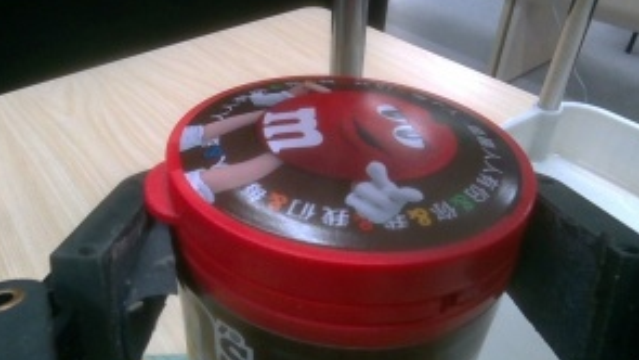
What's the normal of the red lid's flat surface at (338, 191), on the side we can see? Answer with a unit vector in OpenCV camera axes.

(0.09, -0.79, -0.60)

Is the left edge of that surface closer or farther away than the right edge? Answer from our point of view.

closer

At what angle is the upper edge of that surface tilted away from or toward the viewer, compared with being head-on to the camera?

51 deg away

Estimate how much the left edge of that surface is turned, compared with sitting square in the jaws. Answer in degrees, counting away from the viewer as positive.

-2

